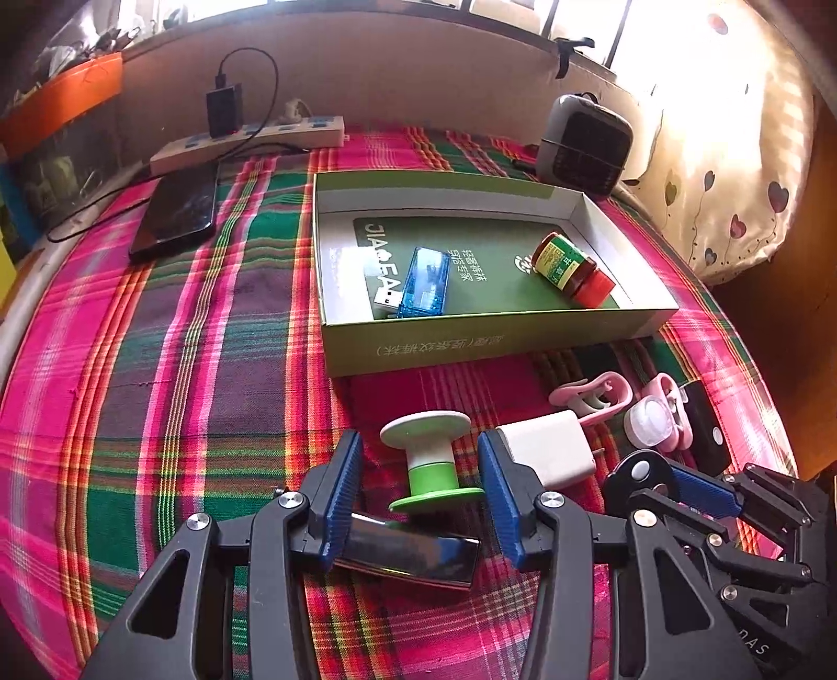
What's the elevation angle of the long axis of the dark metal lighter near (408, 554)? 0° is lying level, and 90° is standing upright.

1 degree.

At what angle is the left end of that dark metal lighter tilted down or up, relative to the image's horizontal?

11 degrees up.

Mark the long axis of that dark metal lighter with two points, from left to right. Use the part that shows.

(342, 538) and (476, 565)

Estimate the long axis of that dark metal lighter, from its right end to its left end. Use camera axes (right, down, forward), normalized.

x=-0.97, y=-0.24, z=0.02

